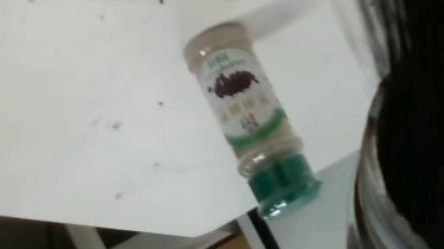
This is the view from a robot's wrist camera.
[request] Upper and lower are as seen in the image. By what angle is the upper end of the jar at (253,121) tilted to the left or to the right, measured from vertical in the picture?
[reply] 25 degrees left
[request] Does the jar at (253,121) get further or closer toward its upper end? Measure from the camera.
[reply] further
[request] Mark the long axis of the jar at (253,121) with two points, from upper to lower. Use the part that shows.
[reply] (209,29) and (294,208)
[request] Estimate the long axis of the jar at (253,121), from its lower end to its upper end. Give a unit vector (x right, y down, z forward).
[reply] (-0.39, -0.87, 0.30)
